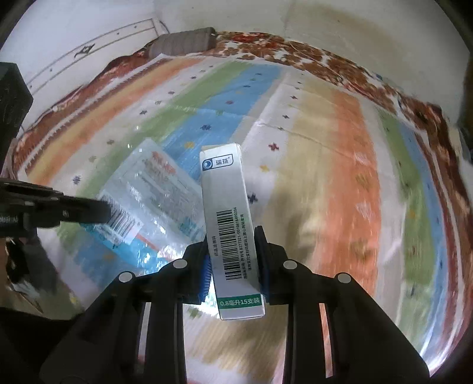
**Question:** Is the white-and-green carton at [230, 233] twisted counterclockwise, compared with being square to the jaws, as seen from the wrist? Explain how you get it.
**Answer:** Ends: upper [219, 144]; lower [243, 320]
Axis, lower to upper (right, down, forward): [-0.13, -0.96, 0.24]
Fingers: [-0.01, -0.28, 0.96]
Result: Yes

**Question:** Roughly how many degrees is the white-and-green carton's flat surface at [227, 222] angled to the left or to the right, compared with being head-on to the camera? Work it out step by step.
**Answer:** Normal (right, down, forward): [-0.11, -0.23, -0.97]
Result: 9° left

